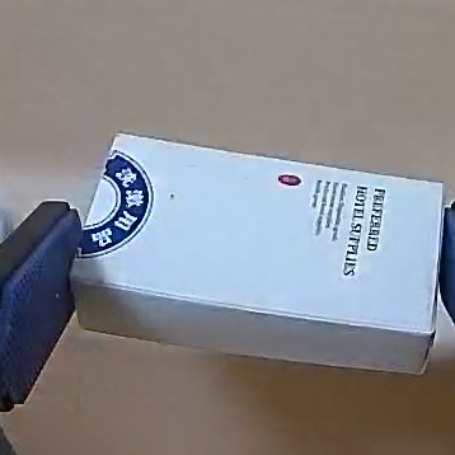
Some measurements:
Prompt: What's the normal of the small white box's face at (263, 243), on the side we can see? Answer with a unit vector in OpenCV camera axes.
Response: (-0.03, -0.56, -0.83)

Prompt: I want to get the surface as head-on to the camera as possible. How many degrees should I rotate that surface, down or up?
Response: turn it 33 degrees down

